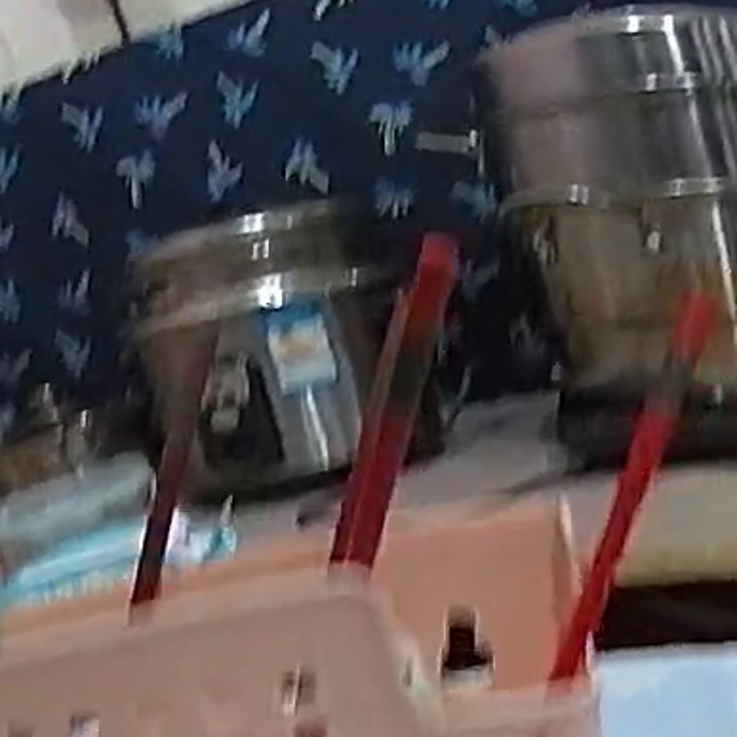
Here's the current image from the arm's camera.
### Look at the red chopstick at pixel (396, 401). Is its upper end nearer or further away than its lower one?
Nearer.

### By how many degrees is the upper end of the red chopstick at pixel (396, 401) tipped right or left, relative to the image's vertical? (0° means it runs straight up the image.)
Right by 16°.

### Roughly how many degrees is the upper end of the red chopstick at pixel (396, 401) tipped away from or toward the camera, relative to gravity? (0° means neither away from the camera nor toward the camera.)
Toward the camera by 17°.

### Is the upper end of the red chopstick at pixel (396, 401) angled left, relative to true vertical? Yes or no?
No.

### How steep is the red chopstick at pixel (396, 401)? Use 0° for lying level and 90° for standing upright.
60°.

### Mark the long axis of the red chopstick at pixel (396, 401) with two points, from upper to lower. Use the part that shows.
(445, 235) and (349, 570)

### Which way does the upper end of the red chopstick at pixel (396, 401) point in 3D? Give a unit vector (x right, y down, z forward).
[0.22, -0.91, -0.36]

